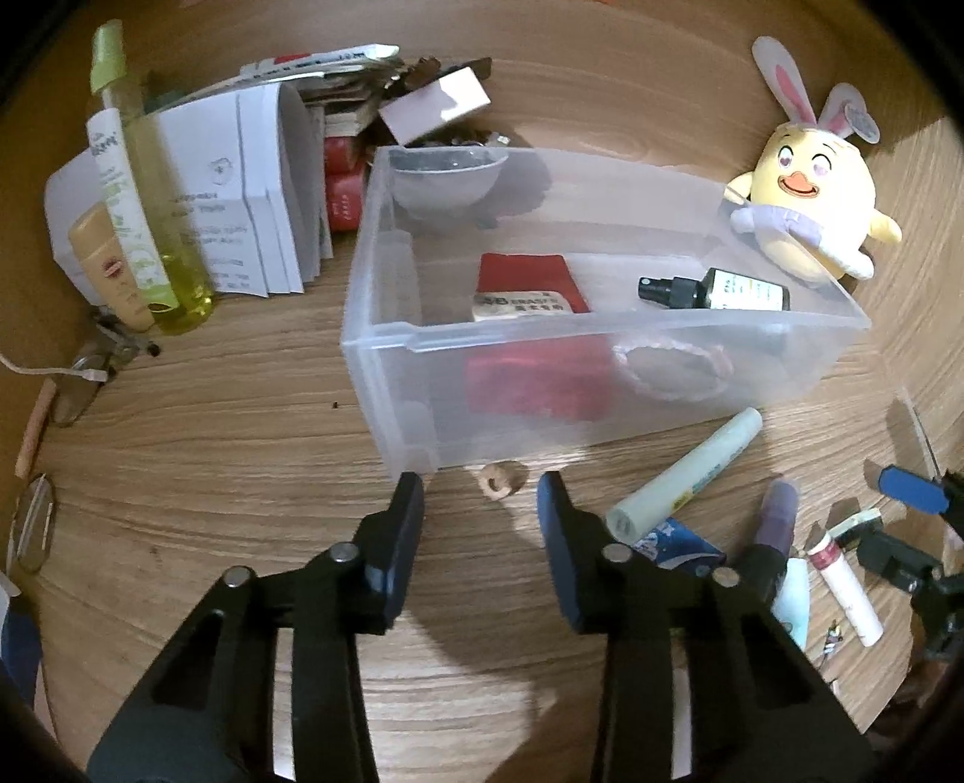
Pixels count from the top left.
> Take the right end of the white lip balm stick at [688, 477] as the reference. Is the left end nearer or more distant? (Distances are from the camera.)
nearer
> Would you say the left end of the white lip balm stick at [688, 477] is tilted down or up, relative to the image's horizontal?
down
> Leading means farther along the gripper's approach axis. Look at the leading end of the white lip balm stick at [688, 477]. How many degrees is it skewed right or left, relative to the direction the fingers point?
64 degrees right
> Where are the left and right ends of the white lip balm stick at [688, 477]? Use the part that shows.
[611, 533] and [760, 414]
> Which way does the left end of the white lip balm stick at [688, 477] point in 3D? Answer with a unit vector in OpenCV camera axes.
x=-0.88, y=0.28, z=-0.39
